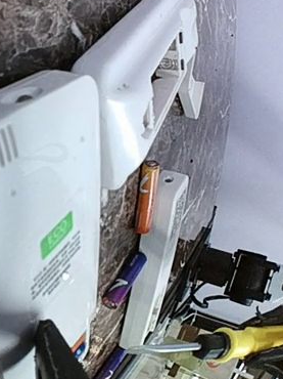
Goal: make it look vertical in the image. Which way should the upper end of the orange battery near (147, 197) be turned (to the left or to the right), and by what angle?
Turn it 7° left

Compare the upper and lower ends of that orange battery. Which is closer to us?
Upper

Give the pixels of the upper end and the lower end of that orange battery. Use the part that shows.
(151, 160) and (142, 234)

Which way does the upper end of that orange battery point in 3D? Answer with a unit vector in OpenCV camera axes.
x=0.10, y=-0.92, z=-0.39

